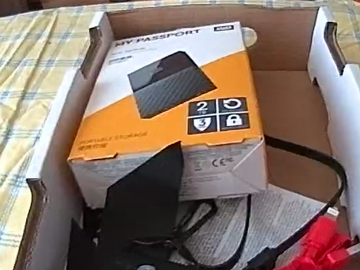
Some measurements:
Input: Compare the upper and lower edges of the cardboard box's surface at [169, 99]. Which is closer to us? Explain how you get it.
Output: Normal (right, down, forward): [-0.18, -0.77, -0.61]
Result: Lower.
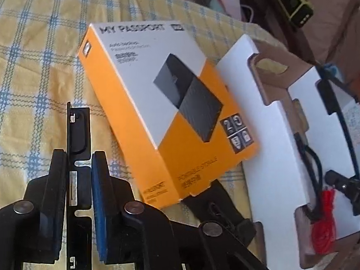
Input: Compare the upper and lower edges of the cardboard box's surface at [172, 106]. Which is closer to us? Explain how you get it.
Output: Normal (right, down, forward): [0.54, -0.41, -0.74]
Result: Lower.
